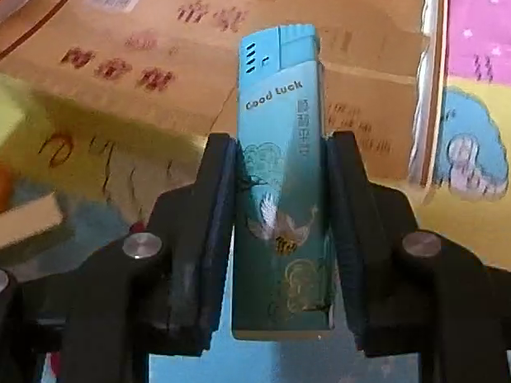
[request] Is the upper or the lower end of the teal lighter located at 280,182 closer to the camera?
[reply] Lower
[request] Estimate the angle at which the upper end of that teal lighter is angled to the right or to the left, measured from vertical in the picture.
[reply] 0 deg
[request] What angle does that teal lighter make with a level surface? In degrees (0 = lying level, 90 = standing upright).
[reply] 12 deg
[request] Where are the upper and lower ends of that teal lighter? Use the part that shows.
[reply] 280,24 and 282,339
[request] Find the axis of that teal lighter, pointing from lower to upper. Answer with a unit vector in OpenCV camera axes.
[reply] [0.02, -0.96, 0.27]
